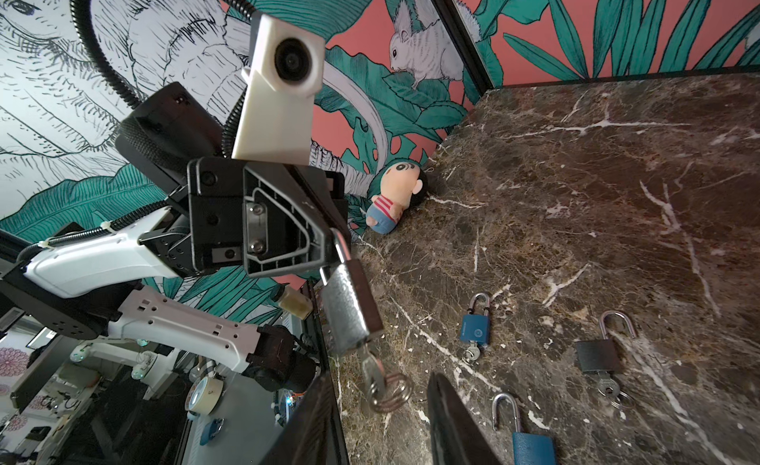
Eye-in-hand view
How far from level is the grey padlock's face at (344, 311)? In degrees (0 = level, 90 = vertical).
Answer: 35 degrees
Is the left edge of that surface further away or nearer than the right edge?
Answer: Further away
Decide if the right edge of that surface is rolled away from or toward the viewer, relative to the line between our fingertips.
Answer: Toward
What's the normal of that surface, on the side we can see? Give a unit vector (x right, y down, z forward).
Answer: (-0.72, 0.00, -0.69)
